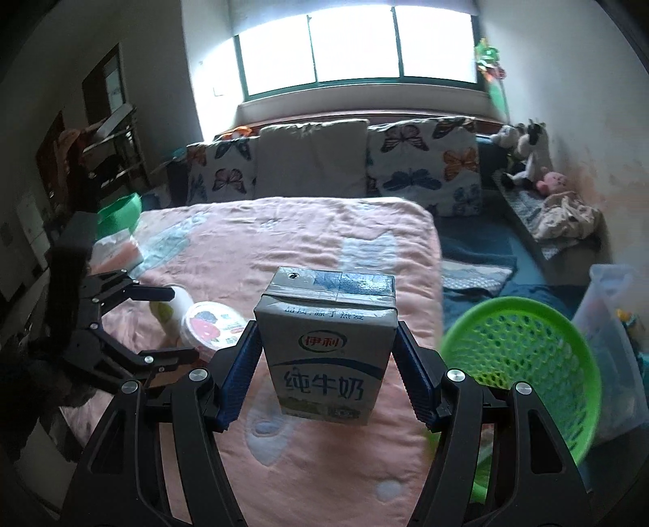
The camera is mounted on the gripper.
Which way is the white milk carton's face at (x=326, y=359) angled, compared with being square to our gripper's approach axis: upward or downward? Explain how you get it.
Normal (right, down, forward): [-0.14, 0.44, -0.89]
Fingers: [0.01, -0.26, 0.96]
Result: down

